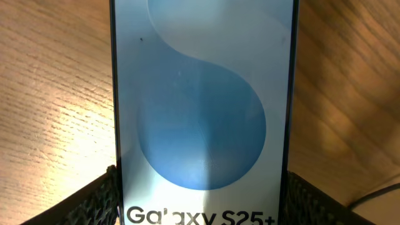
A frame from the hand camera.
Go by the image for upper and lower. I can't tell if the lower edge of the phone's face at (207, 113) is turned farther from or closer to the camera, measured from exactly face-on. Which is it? farther
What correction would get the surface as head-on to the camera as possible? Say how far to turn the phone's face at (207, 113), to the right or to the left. turn it 2 degrees left
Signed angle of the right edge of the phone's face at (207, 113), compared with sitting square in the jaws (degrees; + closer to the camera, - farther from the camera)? -1
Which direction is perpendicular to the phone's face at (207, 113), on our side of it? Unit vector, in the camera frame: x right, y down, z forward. [0.00, 0.18, -0.98]
